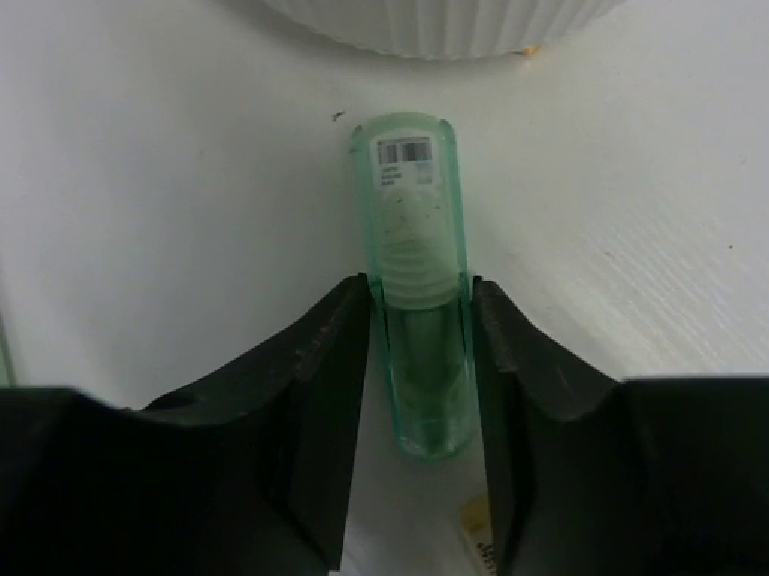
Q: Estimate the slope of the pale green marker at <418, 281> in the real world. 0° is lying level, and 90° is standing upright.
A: 11 degrees
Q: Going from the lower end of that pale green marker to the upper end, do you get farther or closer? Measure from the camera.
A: closer
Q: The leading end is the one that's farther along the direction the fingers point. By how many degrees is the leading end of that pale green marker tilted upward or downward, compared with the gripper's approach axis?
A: 43 degrees upward
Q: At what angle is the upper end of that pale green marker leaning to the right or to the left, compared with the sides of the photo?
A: 7 degrees to the left
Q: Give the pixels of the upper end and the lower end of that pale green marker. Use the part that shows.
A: <396, 113> and <440, 457>
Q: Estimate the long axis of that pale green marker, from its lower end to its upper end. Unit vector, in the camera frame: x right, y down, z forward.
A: (-0.13, -0.98, -0.15)
